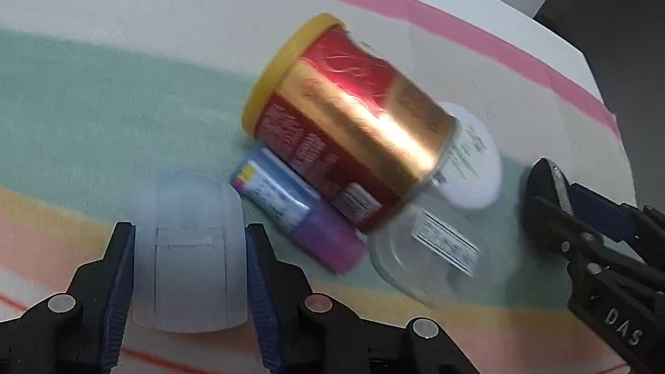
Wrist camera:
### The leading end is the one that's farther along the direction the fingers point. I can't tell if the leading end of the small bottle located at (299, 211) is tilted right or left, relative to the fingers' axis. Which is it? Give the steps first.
Ends: left (242, 159); right (355, 265)
Axis, right to left (right, down, forward): (-0.72, -0.67, -0.16)
Fingers: (-0.38, -0.38, 0.84)
Result: Left

